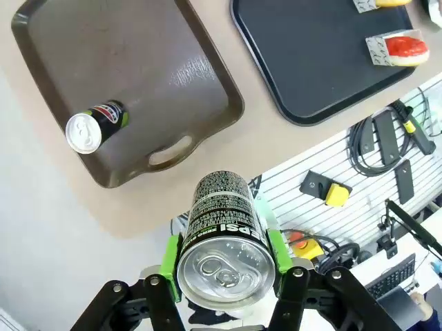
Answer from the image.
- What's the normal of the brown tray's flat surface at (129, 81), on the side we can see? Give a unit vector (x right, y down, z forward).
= [0.06, 0.37, -0.93]
